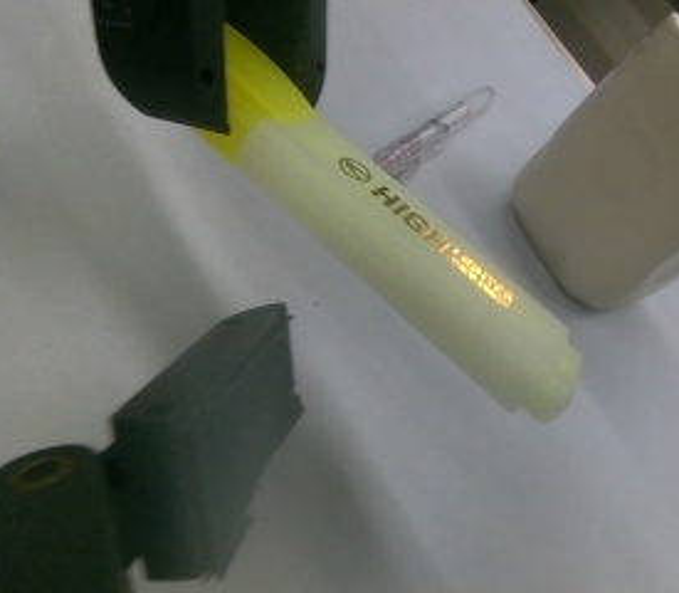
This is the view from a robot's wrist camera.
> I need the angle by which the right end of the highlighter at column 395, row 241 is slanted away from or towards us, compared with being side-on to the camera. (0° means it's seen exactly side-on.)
12° towards us
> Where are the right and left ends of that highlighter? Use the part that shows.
column 569, row 403 and column 196, row 57
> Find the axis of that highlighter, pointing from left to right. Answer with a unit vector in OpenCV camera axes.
x=0.71, y=0.68, z=-0.18
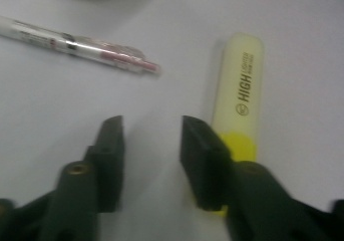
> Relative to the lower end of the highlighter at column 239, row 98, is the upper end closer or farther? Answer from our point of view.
farther
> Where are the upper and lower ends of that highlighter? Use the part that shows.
column 245, row 32 and column 233, row 160
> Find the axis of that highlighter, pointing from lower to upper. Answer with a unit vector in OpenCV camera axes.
x=0.20, y=-0.87, z=0.45
